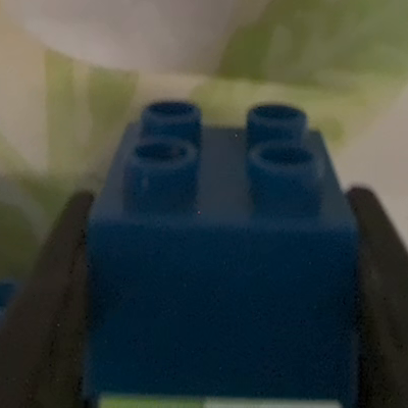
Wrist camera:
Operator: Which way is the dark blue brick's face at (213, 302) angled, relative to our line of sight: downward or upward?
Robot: downward
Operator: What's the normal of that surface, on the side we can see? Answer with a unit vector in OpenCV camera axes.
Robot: (-0.01, 0.26, -0.96)
